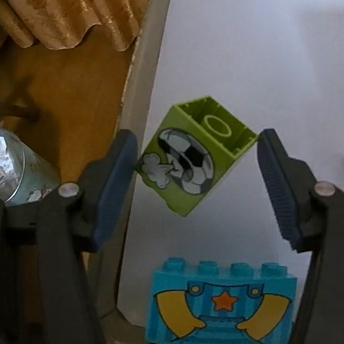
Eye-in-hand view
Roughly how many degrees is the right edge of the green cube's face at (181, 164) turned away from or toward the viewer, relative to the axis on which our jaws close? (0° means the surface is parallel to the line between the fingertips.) 28 deg toward
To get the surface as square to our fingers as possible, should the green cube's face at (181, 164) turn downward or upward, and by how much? turn it 15 deg down
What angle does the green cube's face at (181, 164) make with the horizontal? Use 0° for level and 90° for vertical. 39 deg
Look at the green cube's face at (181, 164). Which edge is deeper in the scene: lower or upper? lower
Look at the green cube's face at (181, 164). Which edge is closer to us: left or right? right
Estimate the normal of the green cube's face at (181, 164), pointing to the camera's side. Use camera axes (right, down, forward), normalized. x=-0.53, y=0.33, z=-0.79
